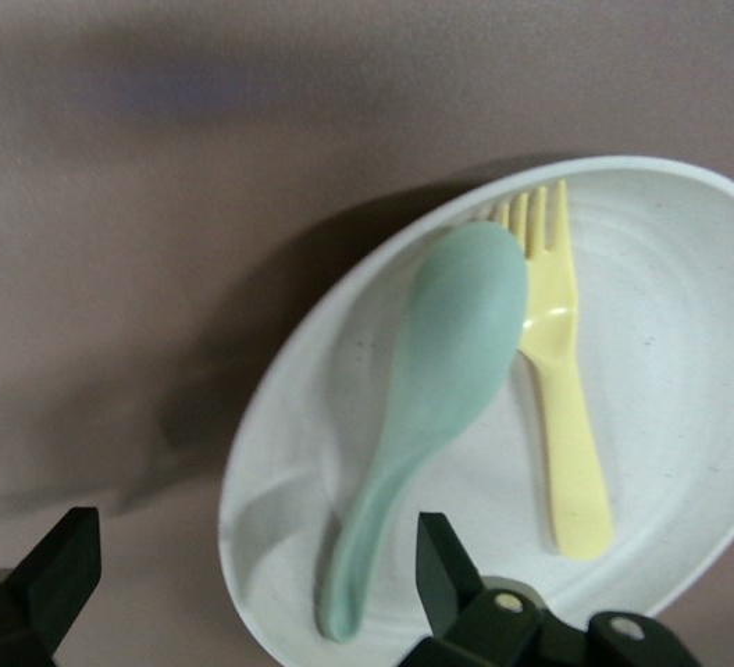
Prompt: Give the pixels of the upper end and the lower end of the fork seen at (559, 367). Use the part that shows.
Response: (536, 187) and (582, 559)

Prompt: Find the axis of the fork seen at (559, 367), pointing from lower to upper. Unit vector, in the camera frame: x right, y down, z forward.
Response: [-0.27, -0.83, -0.49]

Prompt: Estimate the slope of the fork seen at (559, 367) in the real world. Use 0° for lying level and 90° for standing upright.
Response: 2°

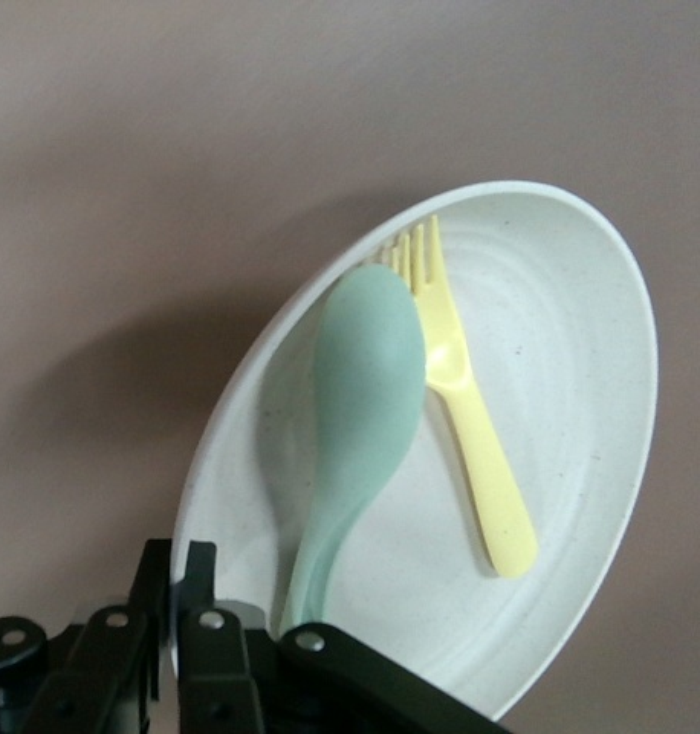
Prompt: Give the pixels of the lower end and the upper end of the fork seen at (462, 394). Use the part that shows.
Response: (523, 575) and (405, 227)

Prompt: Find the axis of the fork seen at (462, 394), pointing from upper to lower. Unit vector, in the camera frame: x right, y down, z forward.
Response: [0.34, 0.79, 0.51]

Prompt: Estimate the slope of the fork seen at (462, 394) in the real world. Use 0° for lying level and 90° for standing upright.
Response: 5°

